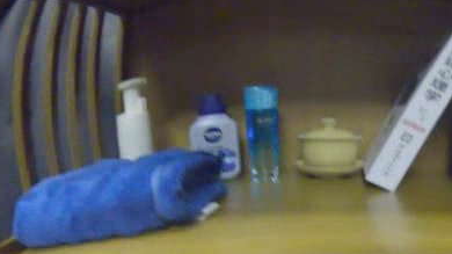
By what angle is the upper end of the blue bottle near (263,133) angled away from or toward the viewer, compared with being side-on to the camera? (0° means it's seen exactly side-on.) 7° toward
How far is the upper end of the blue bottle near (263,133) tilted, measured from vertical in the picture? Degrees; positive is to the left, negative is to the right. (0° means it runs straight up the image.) 3
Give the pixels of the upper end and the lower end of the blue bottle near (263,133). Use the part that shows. (260,85) and (266,182)
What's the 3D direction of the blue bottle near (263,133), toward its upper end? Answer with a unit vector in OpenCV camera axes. [-0.11, -0.99, -0.08]
